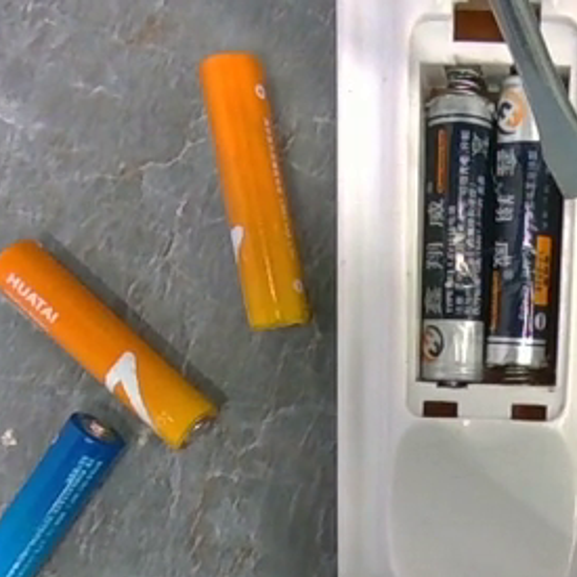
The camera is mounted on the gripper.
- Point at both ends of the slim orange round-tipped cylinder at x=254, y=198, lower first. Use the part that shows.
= x=281, y=327 and x=223, y=54
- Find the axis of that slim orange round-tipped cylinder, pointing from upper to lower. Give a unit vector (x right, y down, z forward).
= x=0.18, y=0.98, z=-0.09
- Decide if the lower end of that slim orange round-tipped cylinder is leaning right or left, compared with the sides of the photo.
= right
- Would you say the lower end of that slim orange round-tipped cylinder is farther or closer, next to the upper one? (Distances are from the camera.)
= closer
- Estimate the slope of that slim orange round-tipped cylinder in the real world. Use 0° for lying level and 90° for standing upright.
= 1 degree
